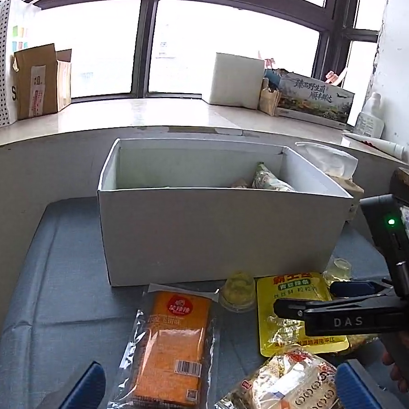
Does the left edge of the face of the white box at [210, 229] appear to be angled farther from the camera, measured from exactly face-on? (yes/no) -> no
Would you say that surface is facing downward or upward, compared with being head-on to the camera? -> downward
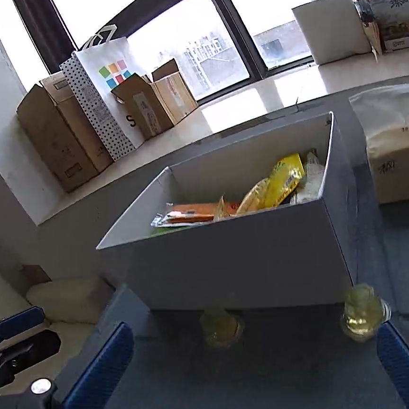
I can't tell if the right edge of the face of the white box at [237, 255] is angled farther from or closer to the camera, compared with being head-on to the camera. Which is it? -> closer to the camera
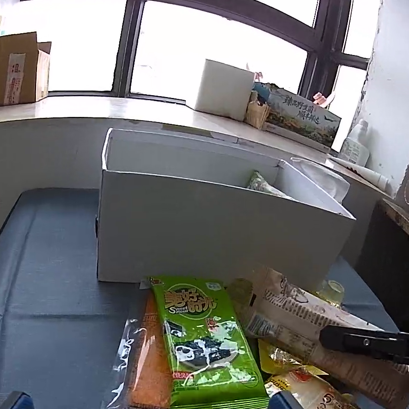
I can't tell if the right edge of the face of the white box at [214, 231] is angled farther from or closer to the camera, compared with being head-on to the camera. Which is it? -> farther from the camera
